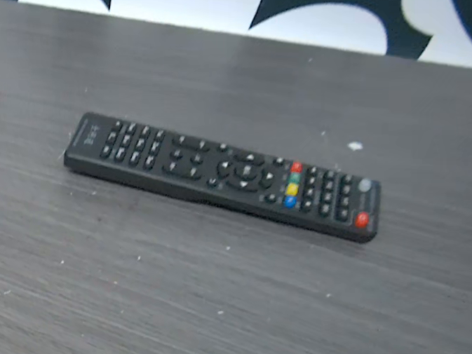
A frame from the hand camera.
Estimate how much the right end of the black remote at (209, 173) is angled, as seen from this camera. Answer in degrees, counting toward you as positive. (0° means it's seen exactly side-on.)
-6
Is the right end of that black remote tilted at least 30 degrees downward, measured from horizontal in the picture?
Nope
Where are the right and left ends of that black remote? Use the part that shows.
(386, 217) and (69, 138)
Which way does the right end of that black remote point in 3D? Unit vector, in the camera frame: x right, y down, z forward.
[0.93, 0.34, 0.13]
